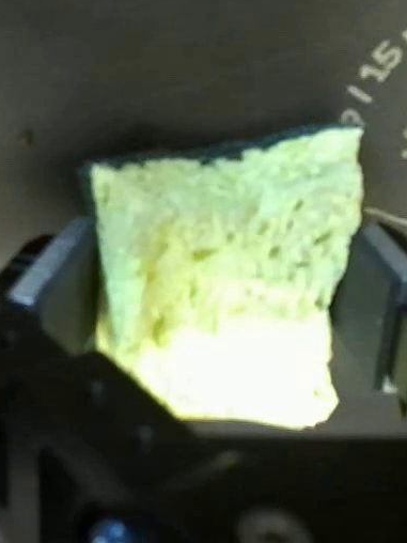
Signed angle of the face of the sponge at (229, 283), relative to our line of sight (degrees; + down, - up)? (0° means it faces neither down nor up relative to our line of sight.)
19
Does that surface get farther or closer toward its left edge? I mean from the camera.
closer
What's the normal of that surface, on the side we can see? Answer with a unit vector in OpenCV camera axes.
(0.24, 0.29, -0.93)
